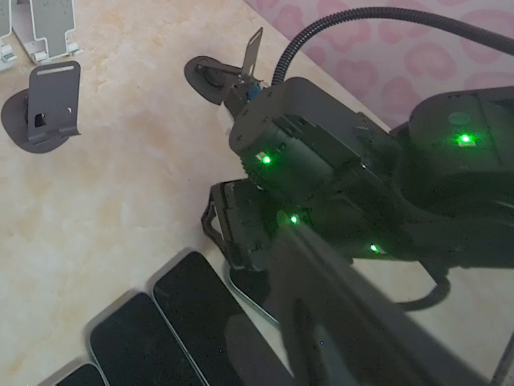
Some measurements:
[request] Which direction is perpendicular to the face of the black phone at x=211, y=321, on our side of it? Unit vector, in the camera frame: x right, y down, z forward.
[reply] [0.50, -0.47, -0.73]
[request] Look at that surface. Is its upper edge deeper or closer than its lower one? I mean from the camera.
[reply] deeper
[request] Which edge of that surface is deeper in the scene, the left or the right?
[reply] right
